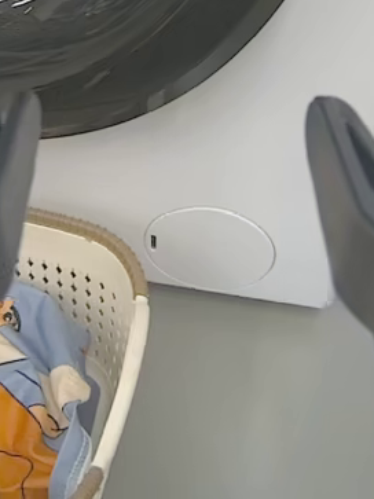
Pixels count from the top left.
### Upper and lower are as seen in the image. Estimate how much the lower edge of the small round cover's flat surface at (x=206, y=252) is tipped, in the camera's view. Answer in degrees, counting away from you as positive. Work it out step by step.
Normal (right, down, forward): (-0.13, 0.79, -0.60)
Result: 53

